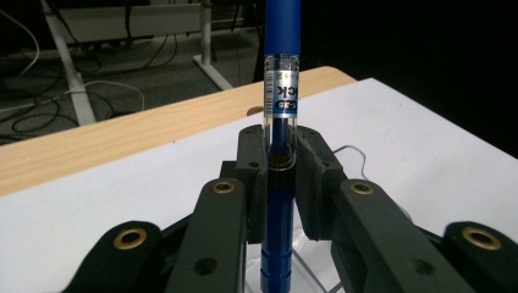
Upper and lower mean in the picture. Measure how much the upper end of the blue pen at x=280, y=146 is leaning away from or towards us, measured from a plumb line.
away by 34°
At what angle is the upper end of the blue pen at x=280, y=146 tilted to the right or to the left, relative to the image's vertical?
right by 1°
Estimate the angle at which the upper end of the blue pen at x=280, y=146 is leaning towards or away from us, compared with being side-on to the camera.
towards by 9°
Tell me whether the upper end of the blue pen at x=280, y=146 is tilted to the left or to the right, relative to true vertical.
left
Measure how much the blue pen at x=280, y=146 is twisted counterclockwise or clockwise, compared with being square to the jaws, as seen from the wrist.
CW by 1°
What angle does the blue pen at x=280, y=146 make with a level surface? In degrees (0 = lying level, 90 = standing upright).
54°
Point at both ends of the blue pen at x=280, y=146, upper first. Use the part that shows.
x=284, y=0 and x=276, y=292
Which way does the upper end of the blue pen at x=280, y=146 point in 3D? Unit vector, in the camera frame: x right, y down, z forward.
x=0.02, y=-0.99, z=-0.12
